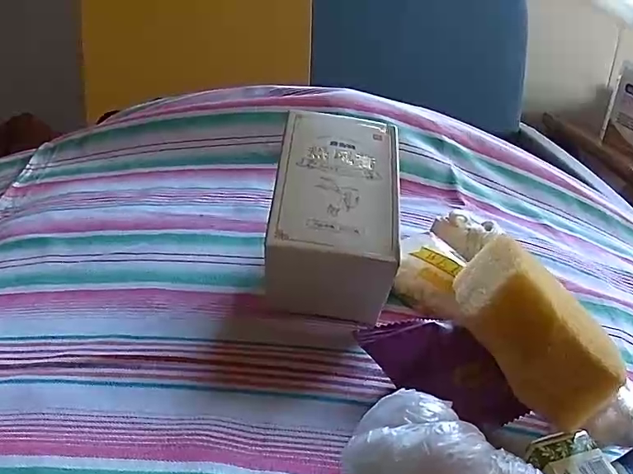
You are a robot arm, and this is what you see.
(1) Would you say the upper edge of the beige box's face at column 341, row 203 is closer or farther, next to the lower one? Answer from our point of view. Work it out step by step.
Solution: Normal (right, down, forward): x=0.11, y=-0.63, z=-0.77
Result: farther
